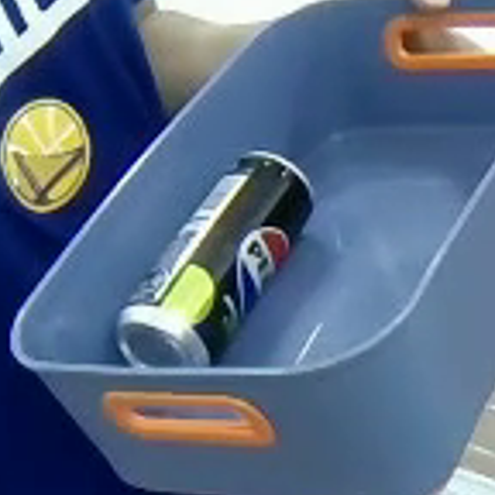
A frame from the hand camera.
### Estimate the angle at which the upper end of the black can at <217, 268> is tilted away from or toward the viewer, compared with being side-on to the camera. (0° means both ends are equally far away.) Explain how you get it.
Ends: upper <295, 167>; lower <143, 373>
Axis, lower to upper (right, down, forward): x=0.47, y=-0.63, z=0.61
Result: away by 37 degrees

